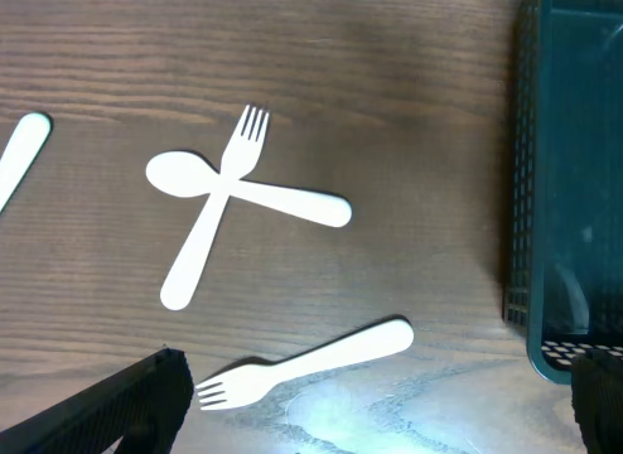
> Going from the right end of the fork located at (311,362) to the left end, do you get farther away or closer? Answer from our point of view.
farther away
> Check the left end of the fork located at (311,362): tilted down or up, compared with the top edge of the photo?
down
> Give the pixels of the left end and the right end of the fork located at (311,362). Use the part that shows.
(199,399) and (412,328)
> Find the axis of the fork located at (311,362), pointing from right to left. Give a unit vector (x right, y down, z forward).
x=-0.95, y=0.30, z=0.08
